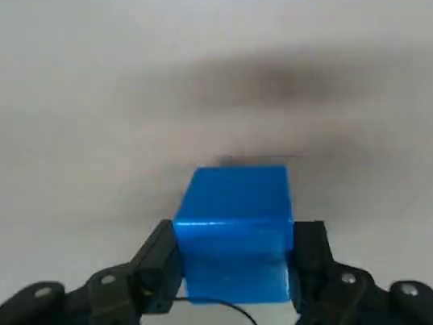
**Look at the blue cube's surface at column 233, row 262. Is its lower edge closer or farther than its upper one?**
Farther.

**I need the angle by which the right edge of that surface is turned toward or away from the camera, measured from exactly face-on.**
10° toward.

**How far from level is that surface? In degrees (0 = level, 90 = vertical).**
3°.

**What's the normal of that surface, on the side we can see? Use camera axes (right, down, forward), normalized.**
(-0.18, 0.43, -0.88)

